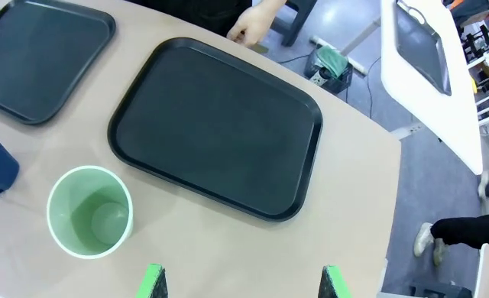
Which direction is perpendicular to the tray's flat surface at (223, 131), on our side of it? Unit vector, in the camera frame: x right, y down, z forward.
(0.31, -0.31, -0.90)
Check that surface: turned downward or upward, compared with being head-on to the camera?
Up.
